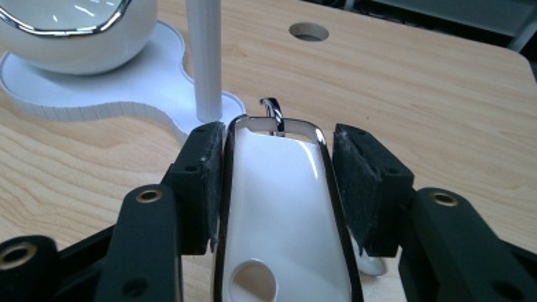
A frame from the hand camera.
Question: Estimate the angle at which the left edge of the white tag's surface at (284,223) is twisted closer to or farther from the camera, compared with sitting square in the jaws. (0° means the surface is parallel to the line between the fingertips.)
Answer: Closer by 1 deg.

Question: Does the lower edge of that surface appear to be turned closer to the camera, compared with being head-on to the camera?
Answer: Yes.

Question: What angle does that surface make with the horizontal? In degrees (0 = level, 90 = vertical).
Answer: 2 deg.

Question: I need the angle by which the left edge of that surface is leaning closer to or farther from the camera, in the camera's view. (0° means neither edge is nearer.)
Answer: Closer by 7 deg.

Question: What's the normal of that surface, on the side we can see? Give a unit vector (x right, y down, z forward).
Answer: [0.07, -0.62, -0.78]

